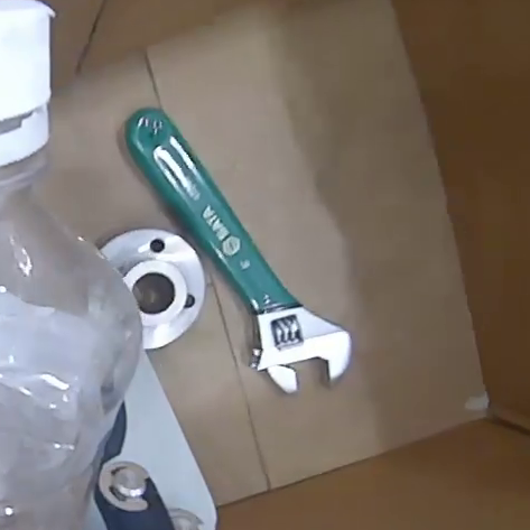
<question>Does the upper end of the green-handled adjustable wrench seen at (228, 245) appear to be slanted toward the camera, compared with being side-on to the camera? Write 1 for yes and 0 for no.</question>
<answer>1</answer>
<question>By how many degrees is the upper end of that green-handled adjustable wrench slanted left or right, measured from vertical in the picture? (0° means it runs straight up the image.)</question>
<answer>35 degrees left</answer>
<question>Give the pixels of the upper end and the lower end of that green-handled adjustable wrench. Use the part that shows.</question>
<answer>(133, 114) and (325, 384)</answer>
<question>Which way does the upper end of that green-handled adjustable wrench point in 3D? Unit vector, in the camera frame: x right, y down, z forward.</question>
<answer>[-0.53, -0.81, -0.27]</answer>
